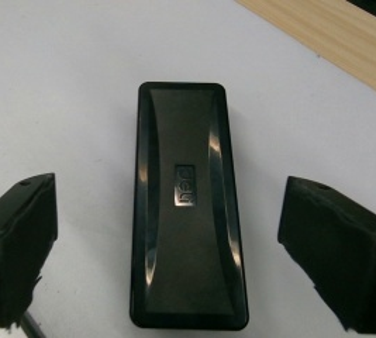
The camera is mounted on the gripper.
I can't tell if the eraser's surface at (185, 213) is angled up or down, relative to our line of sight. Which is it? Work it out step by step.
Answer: Normal (right, down, forward): (0.14, -0.40, -0.91)
Result: up
